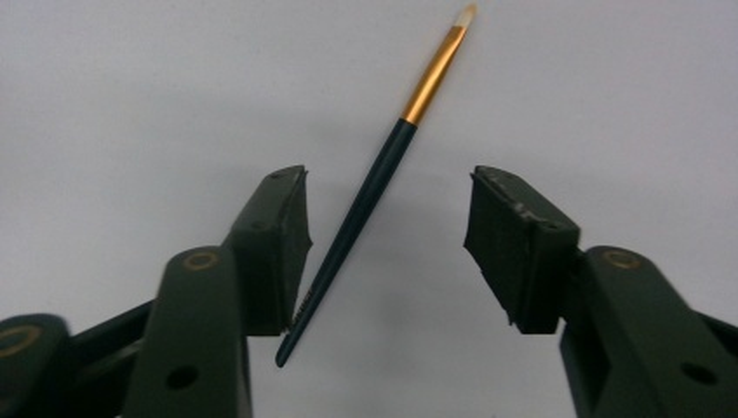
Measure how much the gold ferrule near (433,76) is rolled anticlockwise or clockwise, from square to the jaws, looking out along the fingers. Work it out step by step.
Ends: upper (460,25); lower (409,122)
Axis, lower to upper (right, down, forward): (0.46, -0.86, -0.21)
Fingers: (-0.01, -0.31, 0.95)
Result: 27 deg clockwise
